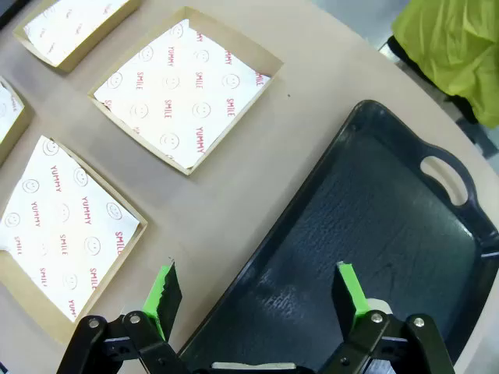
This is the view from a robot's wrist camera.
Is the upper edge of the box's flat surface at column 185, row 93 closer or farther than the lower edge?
Farther.
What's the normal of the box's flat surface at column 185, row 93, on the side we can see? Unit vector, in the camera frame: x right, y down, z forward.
(0.14, -0.18, -0.97)
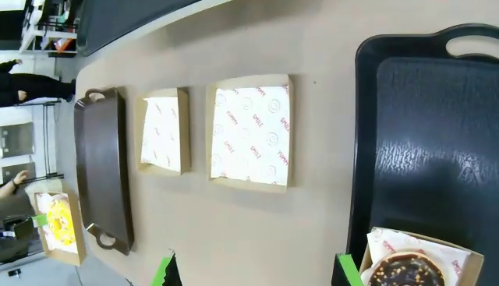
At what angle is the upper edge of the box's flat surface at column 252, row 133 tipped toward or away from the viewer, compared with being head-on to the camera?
Toward by 1 degree.
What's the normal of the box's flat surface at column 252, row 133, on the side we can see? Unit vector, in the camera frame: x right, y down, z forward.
(-0.57, 0.05, -0.82)
